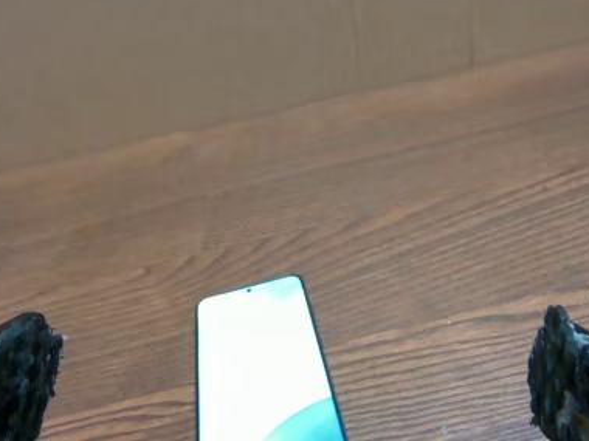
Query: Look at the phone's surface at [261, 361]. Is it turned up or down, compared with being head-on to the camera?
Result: up
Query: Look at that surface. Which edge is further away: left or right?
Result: left
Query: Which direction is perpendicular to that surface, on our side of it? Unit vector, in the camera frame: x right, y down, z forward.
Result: (-0.19, -0.79, -0.58)
